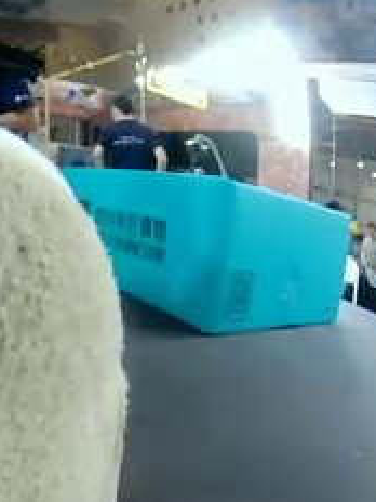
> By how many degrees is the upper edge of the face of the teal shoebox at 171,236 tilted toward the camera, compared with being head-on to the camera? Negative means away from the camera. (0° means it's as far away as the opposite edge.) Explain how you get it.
Normal (right, down, forward): [-0.69, -0.05, -0.73]
Result: -5
